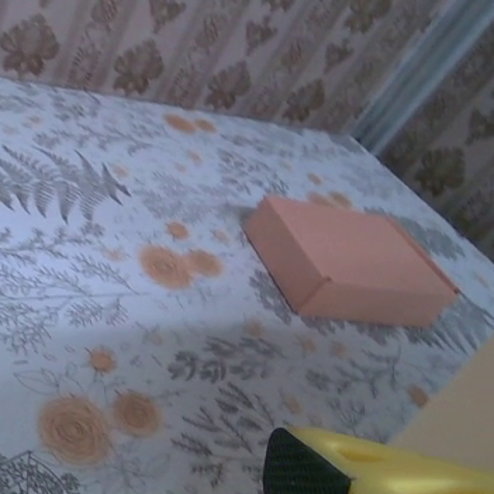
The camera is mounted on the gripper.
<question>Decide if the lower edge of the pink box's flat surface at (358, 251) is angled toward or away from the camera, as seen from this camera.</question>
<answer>toward</answer>
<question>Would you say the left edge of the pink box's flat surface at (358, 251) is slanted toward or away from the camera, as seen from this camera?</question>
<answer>toward</answer>
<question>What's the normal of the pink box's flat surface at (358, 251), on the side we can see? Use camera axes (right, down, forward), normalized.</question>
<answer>(0.51, -0.71, -0.49)</answer>
